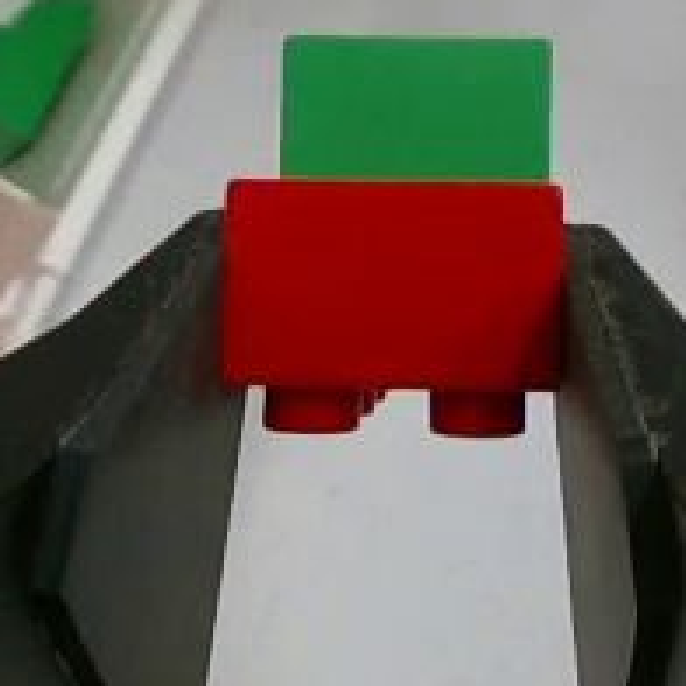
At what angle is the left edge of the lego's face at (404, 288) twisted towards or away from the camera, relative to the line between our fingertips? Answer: Away from the camera by 3°.
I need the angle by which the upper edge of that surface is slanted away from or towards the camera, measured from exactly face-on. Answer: Towards the camera by 1°.
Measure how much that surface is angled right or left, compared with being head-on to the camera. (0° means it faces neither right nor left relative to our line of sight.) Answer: Left by 5°.
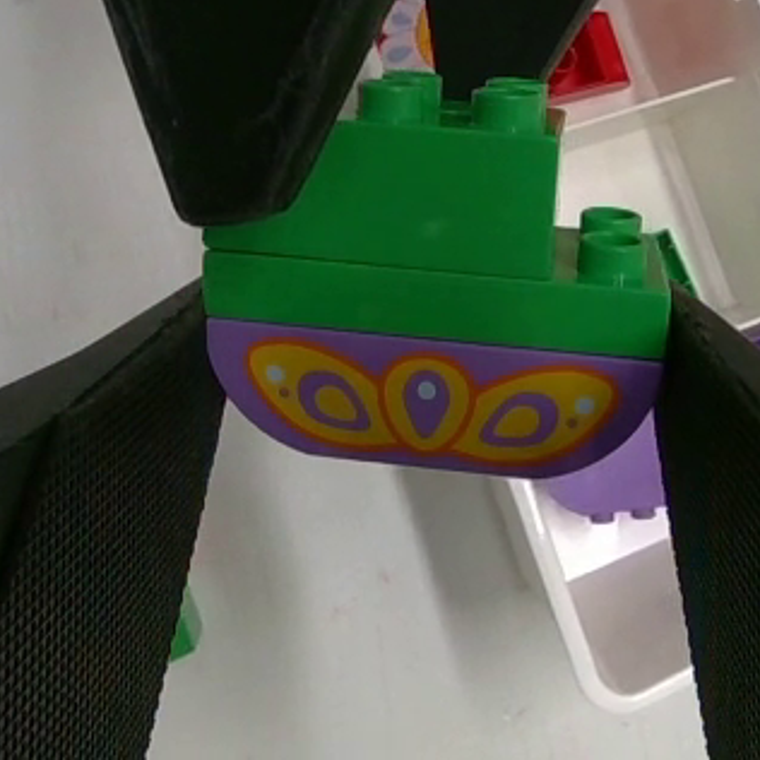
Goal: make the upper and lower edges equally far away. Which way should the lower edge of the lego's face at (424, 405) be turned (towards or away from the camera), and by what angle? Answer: Turn it towards the camera by 31°.
